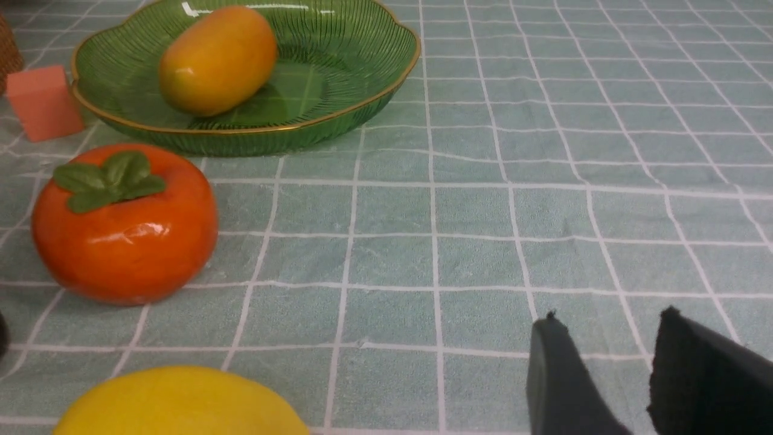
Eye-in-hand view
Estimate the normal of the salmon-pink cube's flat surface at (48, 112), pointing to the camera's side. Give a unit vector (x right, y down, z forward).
(0.40, 0.59, -0.70)

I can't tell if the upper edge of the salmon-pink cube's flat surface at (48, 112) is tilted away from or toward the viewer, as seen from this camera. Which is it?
Toward.

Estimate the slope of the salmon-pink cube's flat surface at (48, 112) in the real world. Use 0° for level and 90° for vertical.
89°.

